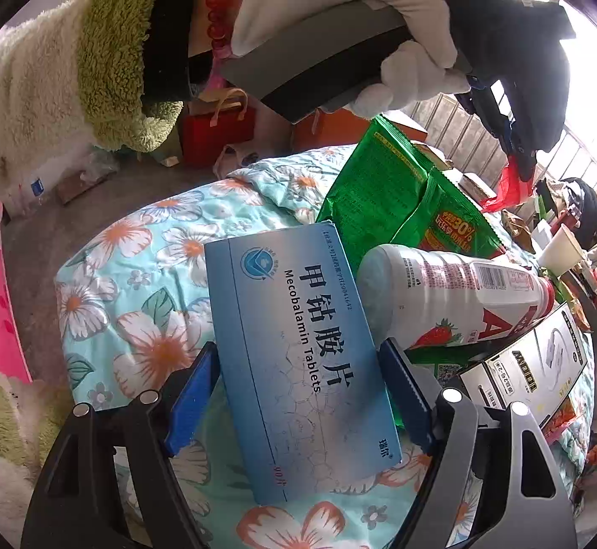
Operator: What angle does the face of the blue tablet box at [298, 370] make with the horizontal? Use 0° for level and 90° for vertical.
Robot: 15 deg
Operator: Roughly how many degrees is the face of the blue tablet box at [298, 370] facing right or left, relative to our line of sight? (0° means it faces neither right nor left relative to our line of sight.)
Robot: right by 3 deg
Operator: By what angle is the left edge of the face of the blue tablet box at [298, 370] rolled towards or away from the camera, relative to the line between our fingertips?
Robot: towards the camera by 3 deg
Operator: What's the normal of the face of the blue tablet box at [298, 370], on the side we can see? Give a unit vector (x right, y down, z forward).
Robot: x=0.05, y=-0.43, z=-0.90
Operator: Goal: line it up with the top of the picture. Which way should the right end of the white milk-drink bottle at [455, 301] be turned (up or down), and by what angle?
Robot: turn it up by 5 deg
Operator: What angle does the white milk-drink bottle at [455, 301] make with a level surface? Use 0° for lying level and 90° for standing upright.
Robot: 5 deg
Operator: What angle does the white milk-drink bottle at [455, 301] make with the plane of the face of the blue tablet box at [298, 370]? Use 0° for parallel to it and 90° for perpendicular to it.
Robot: 4 deg
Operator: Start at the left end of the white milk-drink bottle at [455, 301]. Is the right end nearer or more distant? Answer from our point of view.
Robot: more distant
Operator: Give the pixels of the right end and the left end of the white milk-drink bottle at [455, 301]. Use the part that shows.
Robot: [553, 308] and [354, 292]
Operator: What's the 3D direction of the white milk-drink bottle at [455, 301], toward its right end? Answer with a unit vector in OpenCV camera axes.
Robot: x=0.99, y=0.10, z=0.08
